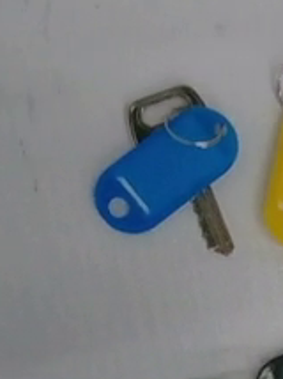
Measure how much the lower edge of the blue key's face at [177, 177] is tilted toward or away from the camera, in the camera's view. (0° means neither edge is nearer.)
2 degrees toward

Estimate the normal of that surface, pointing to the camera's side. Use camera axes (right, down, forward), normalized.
[-0.05, -0.02, -1.00]

